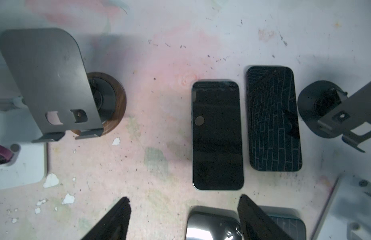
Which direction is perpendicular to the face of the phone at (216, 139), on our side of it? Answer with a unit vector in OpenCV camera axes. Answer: (0.02, -0.18, -0.98)
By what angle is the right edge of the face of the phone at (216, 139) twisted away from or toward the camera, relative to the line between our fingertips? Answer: 1° toward
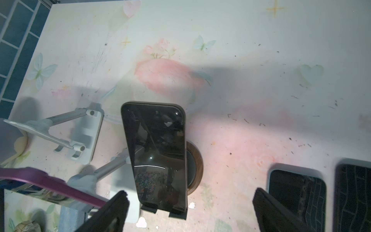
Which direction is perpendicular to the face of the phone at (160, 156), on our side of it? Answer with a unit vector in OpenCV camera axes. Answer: (-0.26, 0.35, -0.90)
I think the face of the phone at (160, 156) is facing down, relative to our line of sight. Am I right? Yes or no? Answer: yes
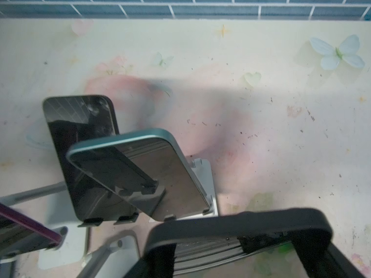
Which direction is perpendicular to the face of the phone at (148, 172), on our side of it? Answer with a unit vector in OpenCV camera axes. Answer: (-0.04, 0.75, -0.66)
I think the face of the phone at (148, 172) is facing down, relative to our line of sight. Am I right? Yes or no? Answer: yes
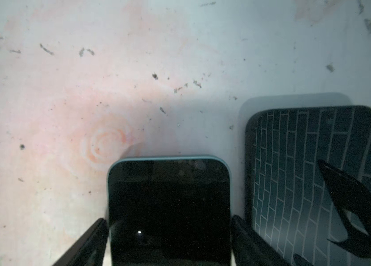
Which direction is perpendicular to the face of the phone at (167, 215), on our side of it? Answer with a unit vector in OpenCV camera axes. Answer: (0.10, 0.00, -0.99)
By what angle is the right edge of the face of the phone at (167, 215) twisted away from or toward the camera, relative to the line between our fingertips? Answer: 2° toward
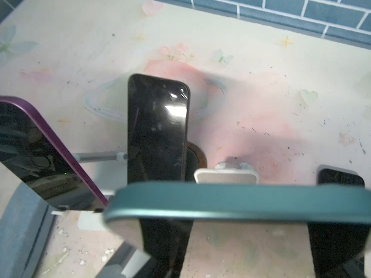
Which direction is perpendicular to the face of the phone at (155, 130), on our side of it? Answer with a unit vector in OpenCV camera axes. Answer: (-0.40, 0.20, -0.89)
